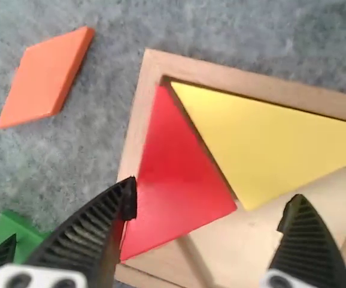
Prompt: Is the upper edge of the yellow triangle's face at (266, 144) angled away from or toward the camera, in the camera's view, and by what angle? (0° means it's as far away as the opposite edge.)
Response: 10 degrees toward.

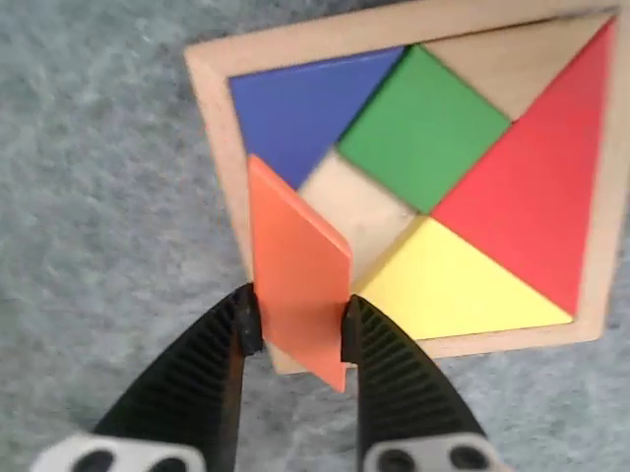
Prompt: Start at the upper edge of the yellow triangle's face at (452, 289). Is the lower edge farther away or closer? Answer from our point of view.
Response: Farther away.

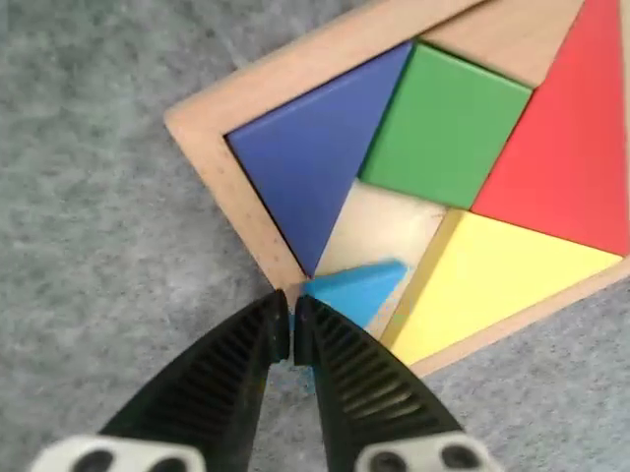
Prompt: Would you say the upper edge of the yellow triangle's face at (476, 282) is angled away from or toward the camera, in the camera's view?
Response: Toward.

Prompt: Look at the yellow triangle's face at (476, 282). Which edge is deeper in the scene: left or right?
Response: Right.

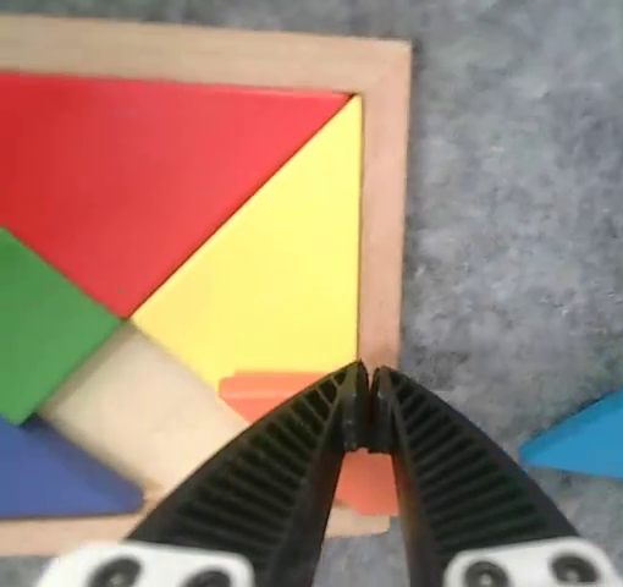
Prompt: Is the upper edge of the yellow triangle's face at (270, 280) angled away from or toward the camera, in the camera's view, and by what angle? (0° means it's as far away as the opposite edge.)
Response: 16 degrees toward.

